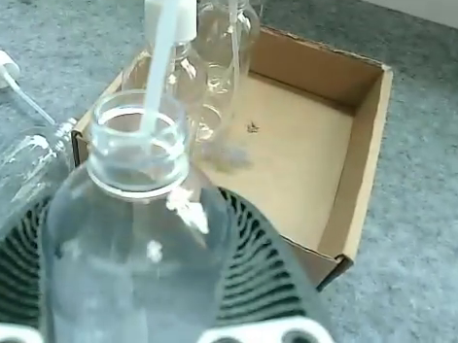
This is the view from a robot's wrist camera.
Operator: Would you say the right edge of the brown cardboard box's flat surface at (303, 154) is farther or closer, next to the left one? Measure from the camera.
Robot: farther
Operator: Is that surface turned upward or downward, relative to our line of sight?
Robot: upward
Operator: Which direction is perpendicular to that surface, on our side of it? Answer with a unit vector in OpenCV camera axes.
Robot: [0.17, -0.58, -0.80]
